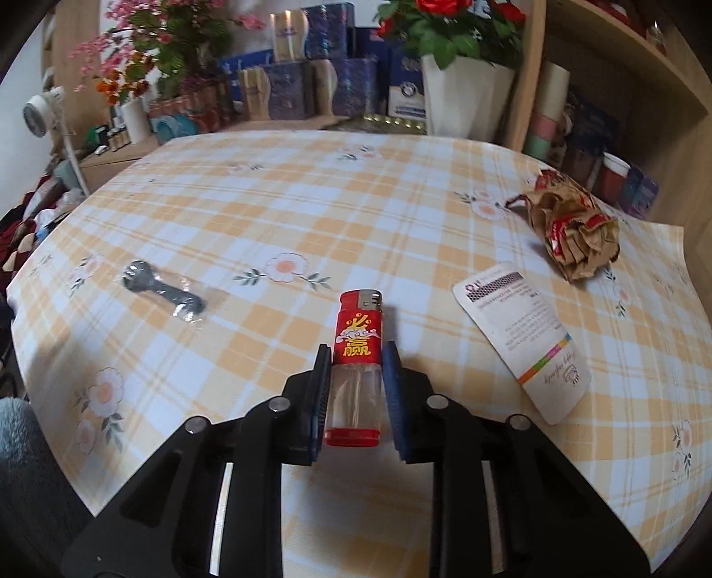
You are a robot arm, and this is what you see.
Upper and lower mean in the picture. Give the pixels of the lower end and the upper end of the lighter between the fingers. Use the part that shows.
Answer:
<351, 447> and <363, 289>
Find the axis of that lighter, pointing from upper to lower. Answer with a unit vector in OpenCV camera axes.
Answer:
[-0.07, 0.84, -0.53]
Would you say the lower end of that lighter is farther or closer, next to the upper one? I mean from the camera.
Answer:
Closer.
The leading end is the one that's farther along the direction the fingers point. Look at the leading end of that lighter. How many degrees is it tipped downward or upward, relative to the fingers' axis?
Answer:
42° upward.
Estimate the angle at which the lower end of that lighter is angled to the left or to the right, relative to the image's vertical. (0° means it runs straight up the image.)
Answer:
4° to the left.
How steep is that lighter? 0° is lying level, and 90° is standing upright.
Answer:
9°.
